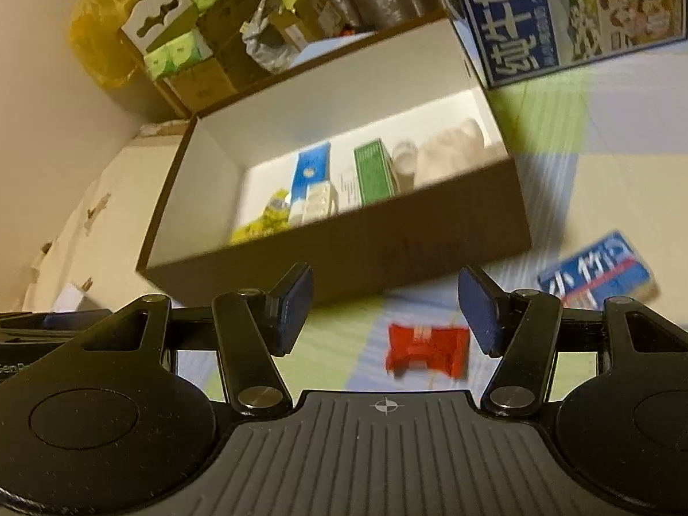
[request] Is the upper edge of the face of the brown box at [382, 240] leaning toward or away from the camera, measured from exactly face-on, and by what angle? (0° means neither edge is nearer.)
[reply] Toward the camera by 54°.
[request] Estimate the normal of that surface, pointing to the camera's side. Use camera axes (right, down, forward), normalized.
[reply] x=0.01, y=0.83, z=-0.55
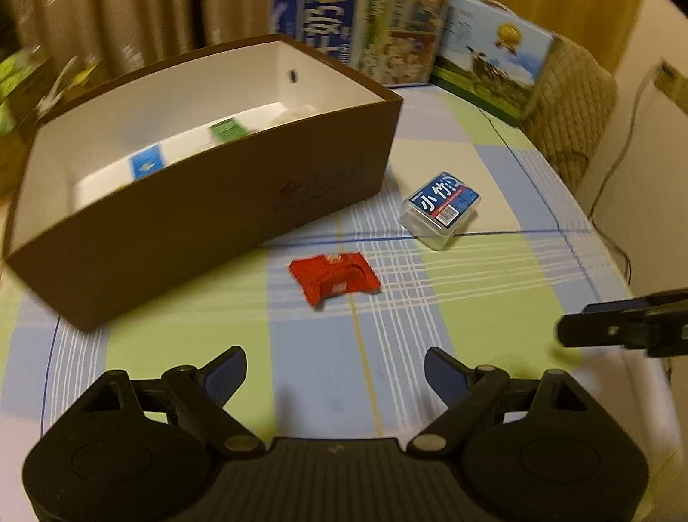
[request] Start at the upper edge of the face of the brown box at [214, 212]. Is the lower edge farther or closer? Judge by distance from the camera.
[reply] Farther.
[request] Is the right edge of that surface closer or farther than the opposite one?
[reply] Farther.
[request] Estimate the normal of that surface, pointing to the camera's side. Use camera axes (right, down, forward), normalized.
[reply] x=0.57, y=0.72, z=-0.40
